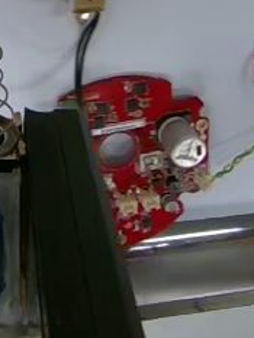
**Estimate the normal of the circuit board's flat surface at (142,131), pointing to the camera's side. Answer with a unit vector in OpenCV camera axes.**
x=0.35, y=0.60, z=-0.72

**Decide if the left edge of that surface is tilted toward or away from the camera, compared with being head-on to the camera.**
Toward

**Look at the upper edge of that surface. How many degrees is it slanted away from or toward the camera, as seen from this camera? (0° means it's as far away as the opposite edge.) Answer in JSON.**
{"direction": "toward", "degrees": 37}

